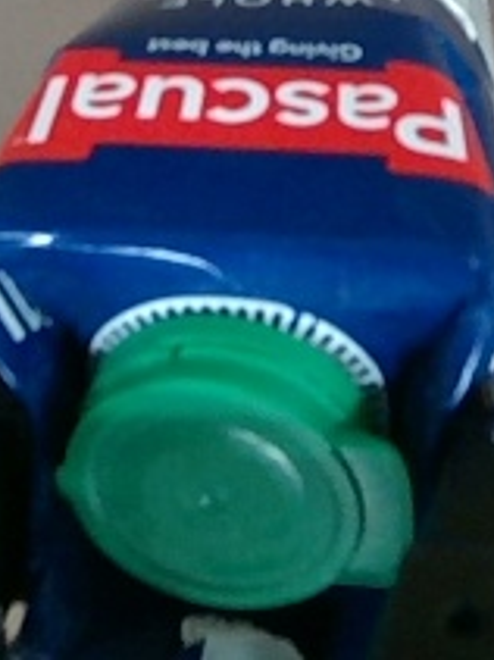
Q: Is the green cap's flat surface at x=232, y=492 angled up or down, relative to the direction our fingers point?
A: Down
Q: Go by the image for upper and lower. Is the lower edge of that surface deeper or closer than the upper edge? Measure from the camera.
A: Deeper
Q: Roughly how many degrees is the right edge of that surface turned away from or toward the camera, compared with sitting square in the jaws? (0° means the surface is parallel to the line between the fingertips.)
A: Toward the camera by 6 degrees
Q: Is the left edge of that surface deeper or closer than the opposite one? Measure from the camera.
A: Deeper
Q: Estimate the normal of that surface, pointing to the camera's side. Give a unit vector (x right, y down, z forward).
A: [-0.15, 0.62, -0.77]
